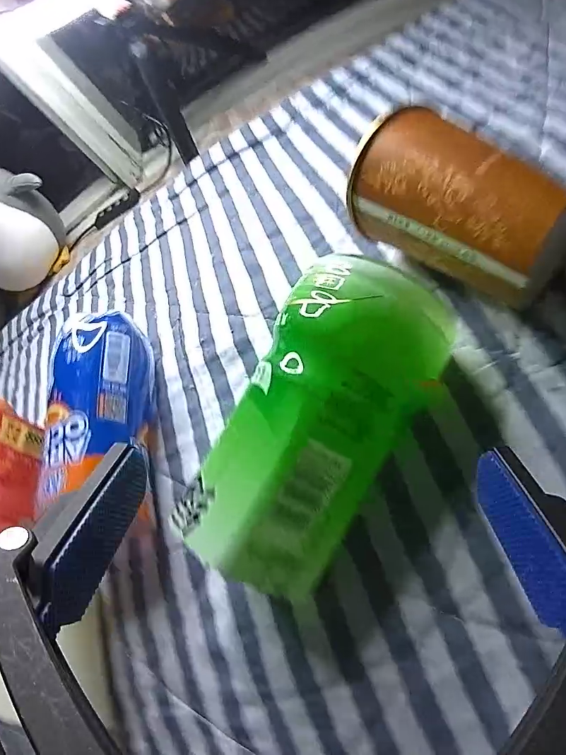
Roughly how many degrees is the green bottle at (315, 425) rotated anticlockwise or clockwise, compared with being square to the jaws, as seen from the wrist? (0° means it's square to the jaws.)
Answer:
Clockwise by 31 degrees.
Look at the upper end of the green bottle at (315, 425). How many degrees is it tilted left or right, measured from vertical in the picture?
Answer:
Right by 29 degrees.
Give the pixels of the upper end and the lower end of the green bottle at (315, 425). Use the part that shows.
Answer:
(398, 270) and (228, 577)
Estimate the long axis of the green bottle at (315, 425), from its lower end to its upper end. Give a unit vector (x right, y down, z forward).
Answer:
(0.49, -0.87, 0.05)
